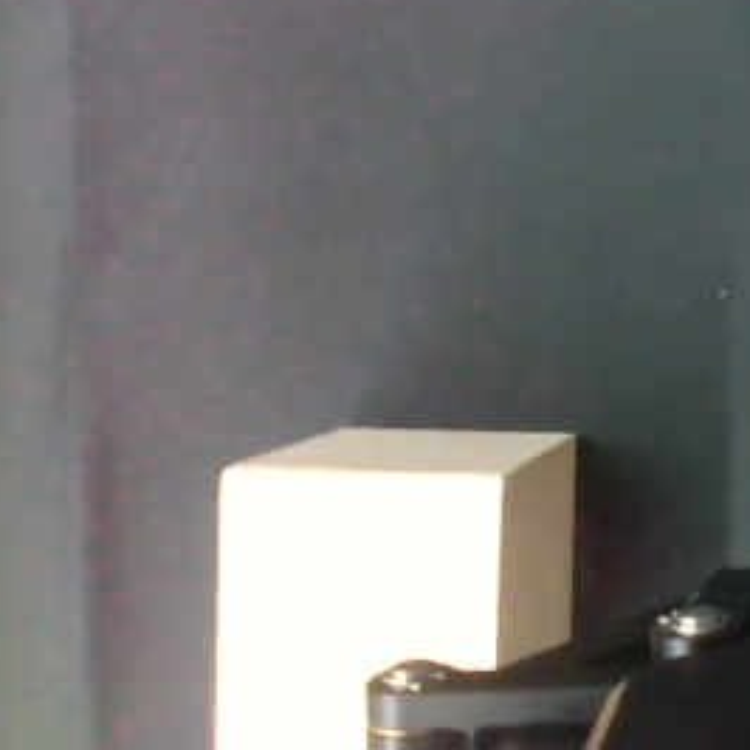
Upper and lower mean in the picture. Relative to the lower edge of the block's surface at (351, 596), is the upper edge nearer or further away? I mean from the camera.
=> Nearer.
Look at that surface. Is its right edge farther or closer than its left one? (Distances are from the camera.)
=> Closer.
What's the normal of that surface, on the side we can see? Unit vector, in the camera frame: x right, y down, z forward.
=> [-0.38, 0.08, -0.92]
